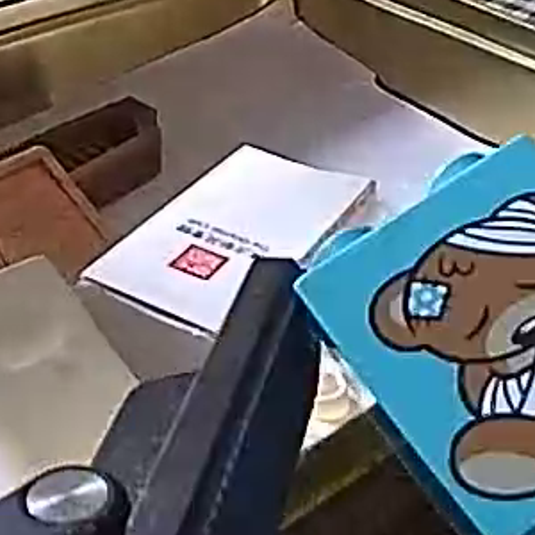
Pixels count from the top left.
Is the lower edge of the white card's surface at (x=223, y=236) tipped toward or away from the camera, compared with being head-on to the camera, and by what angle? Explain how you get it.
Normal (right, down, forward): x=0.00, y=-0.81, z=-0.58
Result: 56° toward the camera
